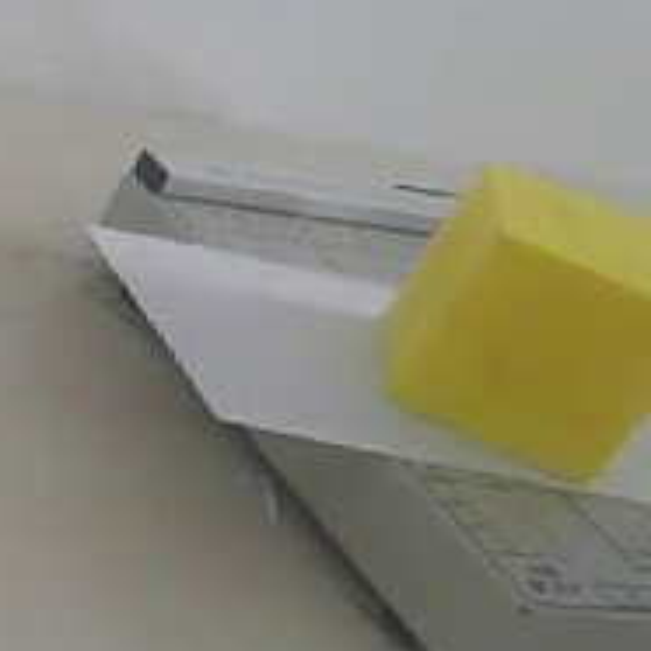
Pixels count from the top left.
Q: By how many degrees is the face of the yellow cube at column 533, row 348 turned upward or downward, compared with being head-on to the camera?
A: down by 25 deg
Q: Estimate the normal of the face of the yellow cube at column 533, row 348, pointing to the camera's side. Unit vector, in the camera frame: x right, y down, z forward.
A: (-0.10, 0.41, -0.91)
